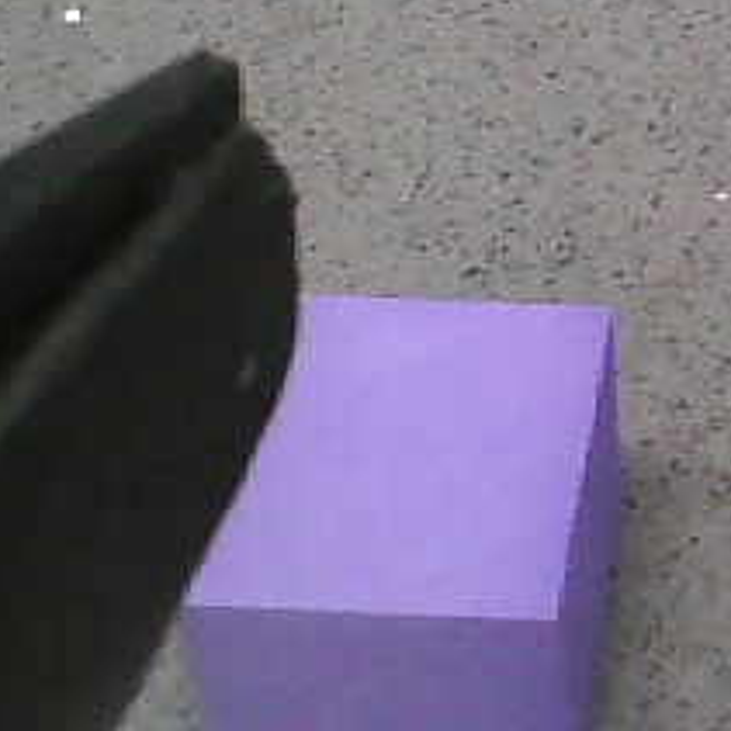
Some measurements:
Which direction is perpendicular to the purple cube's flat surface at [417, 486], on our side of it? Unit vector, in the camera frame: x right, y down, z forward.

x=-0.13, y=-0.61, z=-0.78

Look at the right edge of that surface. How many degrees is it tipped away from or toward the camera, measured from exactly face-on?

toward by 8°

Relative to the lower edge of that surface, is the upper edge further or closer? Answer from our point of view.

further

